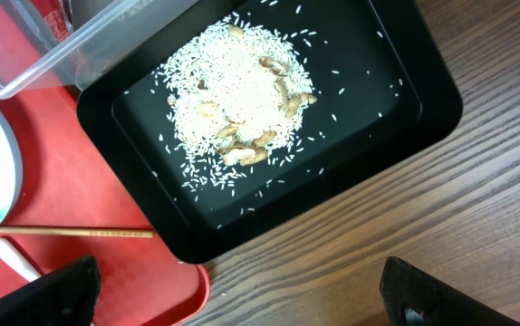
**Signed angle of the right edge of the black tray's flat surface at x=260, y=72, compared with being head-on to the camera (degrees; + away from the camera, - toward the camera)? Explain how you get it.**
Normal (right, down, forward): x=-0.04, y=0.25, z=-0.97
Result: -2

